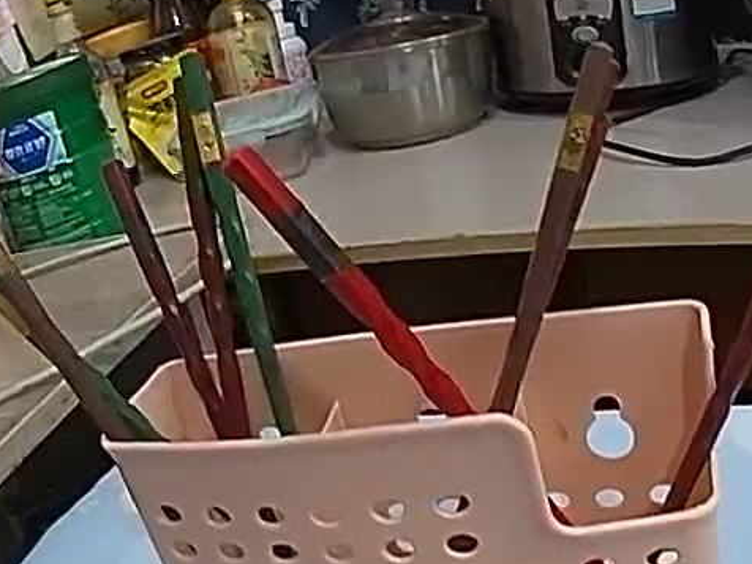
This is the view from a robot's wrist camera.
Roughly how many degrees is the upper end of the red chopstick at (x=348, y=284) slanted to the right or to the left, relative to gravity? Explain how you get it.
Ends: upper (x=229, y=151); lower (x=468, y=418)
Axis, lower to upper (right, down, forward): [-0.60, -0.70, -0.39]
Up: [-0.23, -0.91, -0.35]
Result: left by 24°
